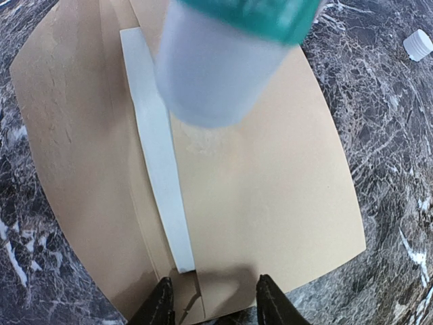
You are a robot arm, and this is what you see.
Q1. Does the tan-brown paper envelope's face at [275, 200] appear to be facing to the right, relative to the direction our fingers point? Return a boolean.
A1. True

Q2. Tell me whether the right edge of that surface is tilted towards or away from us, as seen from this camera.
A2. Away from us

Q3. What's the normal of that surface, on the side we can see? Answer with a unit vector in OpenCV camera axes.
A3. (0.13, -0.15, -0.98)

